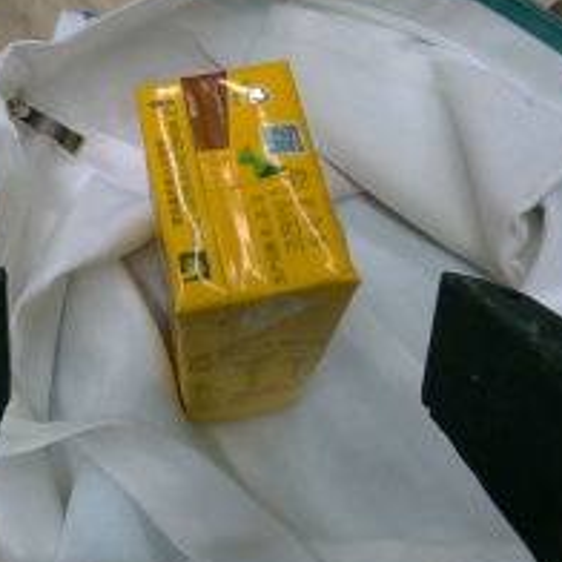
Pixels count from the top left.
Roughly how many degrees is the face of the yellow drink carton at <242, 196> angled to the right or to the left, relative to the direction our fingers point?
left by 7°

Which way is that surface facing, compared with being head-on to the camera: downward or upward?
up

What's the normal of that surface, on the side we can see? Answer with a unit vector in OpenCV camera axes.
(0.10, -0.40, -0.91)

